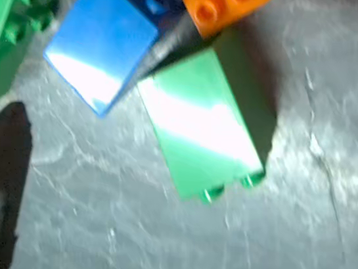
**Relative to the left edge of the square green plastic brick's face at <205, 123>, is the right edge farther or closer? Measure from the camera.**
closer

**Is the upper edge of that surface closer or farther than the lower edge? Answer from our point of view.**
closer

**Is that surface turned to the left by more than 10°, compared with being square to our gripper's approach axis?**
yes

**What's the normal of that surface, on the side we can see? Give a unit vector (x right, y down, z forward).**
(-0.32, 0.41, -0.85)

